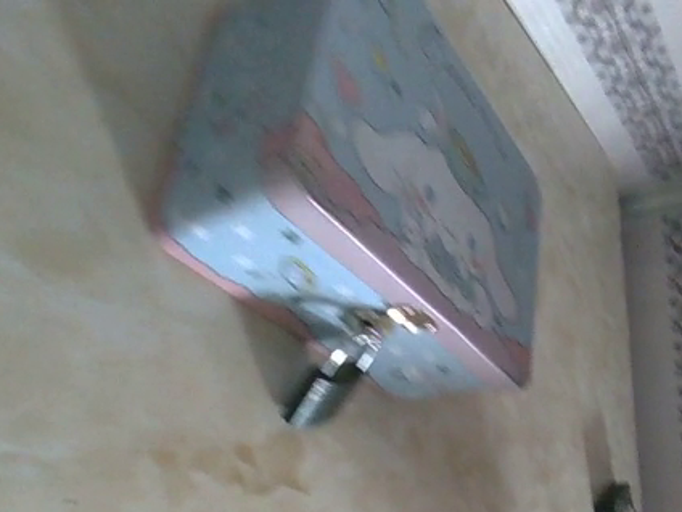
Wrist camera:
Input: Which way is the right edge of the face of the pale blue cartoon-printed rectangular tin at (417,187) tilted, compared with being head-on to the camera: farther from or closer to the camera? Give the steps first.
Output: Normal (right, down, forward): (0.77, -0.23, -0.60)
Result: Farther
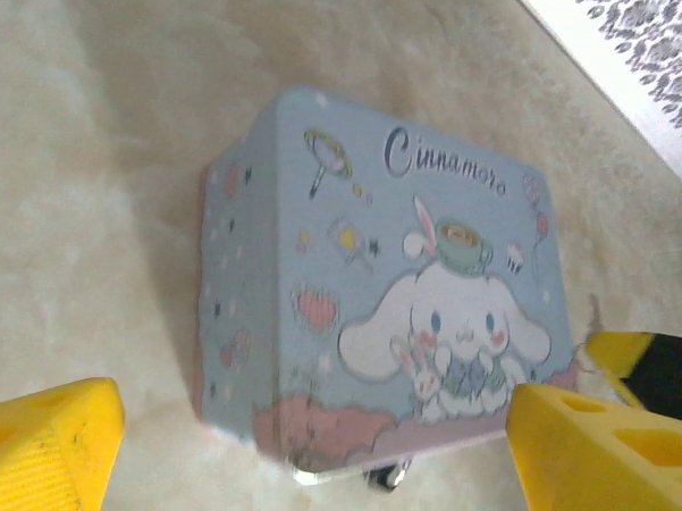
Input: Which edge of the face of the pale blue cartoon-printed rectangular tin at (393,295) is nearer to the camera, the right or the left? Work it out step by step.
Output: Normal (right, down, forward): (0.61, -0.18, -0.77)
Result: Left
